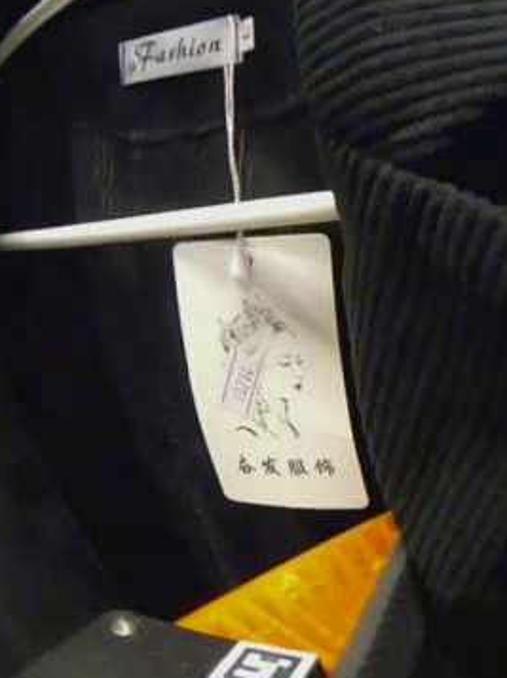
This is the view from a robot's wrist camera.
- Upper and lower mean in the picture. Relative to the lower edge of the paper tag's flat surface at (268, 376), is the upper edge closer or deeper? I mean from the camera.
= Closer
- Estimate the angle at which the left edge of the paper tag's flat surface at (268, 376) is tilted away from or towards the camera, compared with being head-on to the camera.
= 26 deg away from the camera
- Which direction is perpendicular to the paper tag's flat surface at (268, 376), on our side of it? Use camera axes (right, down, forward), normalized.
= [-0.43, 0.27, -0.86]
